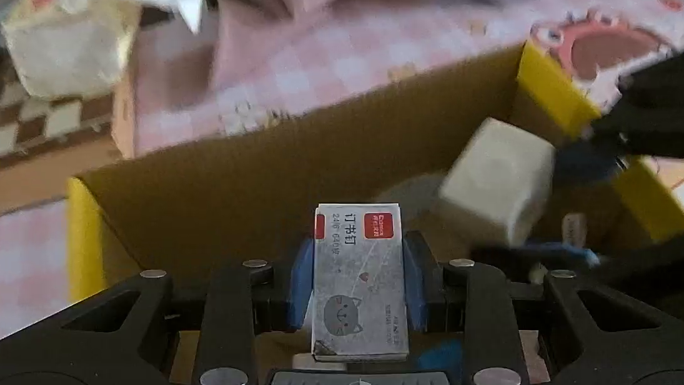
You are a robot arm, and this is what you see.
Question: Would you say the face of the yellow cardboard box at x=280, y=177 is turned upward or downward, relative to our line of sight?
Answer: down

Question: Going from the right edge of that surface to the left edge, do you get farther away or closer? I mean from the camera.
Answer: closer

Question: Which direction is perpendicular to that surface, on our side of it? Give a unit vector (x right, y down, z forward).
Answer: [0.33, 0.72, -0.61]

